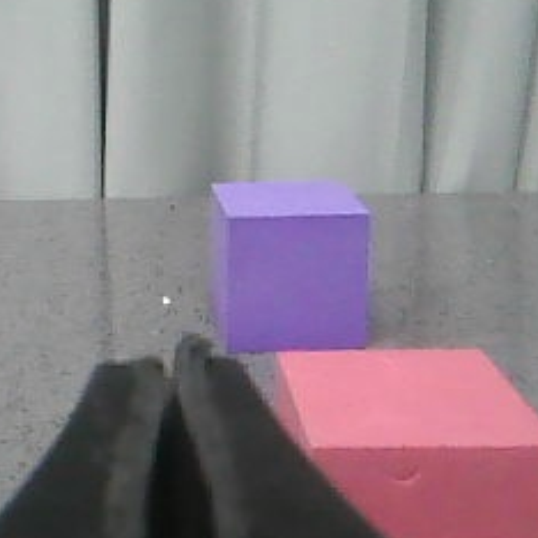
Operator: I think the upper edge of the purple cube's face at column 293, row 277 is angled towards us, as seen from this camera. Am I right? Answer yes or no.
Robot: Yes.
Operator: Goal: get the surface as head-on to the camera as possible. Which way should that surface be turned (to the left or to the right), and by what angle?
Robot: Turn it 11 degrees to the left.
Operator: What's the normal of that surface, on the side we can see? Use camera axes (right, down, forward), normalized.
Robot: [0.15, 0.30, -0.94]
